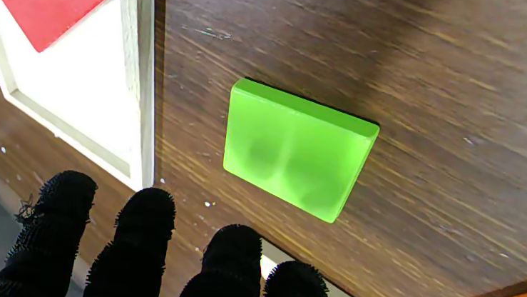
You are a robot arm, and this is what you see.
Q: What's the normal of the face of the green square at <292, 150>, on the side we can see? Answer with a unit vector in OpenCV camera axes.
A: (-0.48, 0.59, -0.65)
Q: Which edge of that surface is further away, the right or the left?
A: the left edge
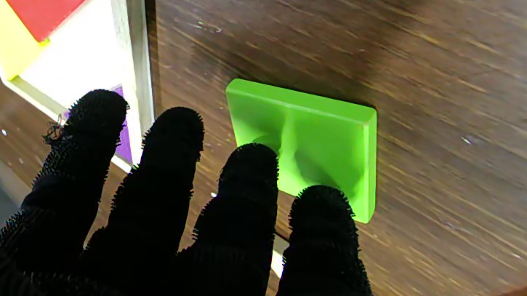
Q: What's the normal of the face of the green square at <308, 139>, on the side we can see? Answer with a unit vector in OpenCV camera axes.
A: (-0.47, 0.64, -0.60)
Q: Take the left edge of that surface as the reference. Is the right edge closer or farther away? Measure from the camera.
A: closer
